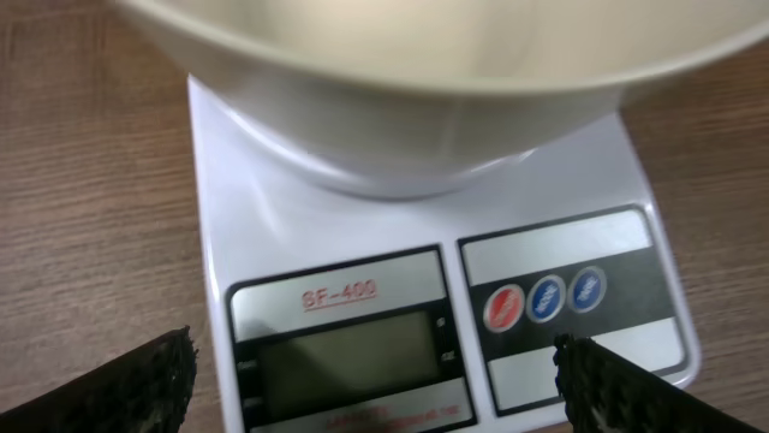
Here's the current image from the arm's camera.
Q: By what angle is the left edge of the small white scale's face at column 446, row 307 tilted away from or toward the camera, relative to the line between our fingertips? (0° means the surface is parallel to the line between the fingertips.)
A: Toward the camera by 4 degrees.
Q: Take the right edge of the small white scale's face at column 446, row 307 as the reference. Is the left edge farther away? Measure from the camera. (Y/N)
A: N
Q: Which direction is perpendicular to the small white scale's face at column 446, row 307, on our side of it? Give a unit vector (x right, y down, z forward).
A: x=0.08, y=-0.19, z=-0.98
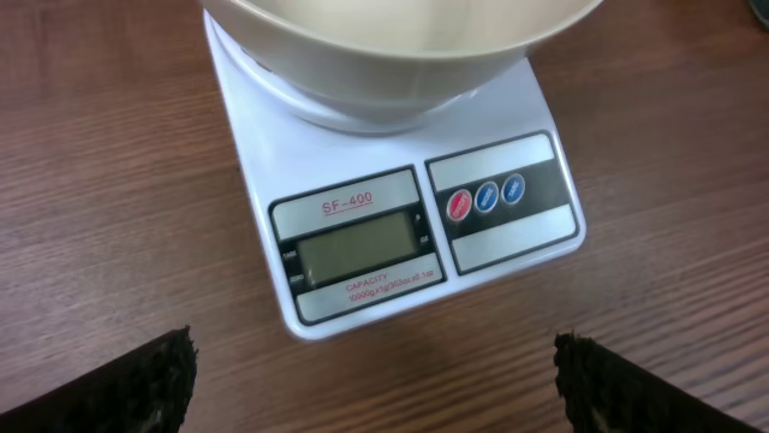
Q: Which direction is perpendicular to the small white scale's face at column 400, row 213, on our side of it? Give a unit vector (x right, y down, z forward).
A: x=0.17, y=-0.12, z=-0.98
